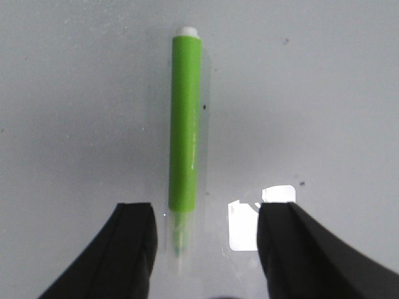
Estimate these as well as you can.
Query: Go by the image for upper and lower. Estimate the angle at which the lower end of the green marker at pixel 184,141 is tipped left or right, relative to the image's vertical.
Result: left by 2°
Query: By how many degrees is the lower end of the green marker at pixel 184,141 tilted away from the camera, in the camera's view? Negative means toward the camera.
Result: 8
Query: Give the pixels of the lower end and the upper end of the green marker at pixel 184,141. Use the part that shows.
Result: 179,255 and 188,27
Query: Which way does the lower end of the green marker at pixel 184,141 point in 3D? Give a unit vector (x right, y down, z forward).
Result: x=-0.04, y=0.99, z=0.15
